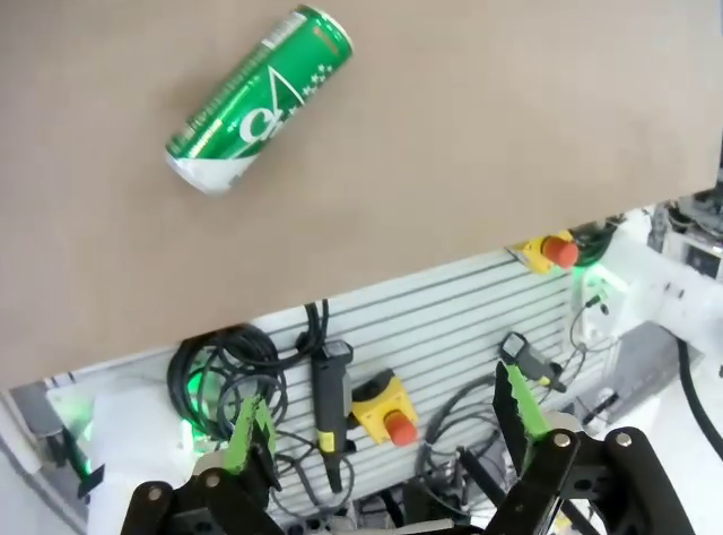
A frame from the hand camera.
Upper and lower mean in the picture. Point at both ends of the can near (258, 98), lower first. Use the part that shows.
(189, 184) and (333, 18)
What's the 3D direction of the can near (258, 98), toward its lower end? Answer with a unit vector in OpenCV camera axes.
[-0.64, 0.76, 0.08]
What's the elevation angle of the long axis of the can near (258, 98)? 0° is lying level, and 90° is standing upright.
1°.
